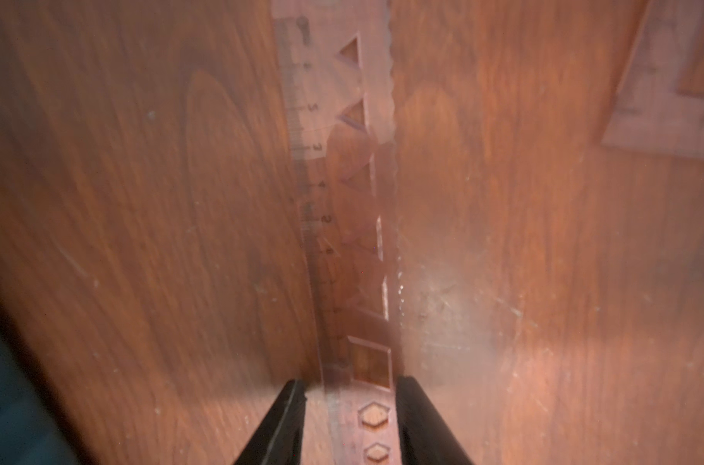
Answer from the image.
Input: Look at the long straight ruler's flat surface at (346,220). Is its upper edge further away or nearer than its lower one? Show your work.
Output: Normal (right, down, forward): x=-0.03, y=0.25, z=-0.97
Result: nearer
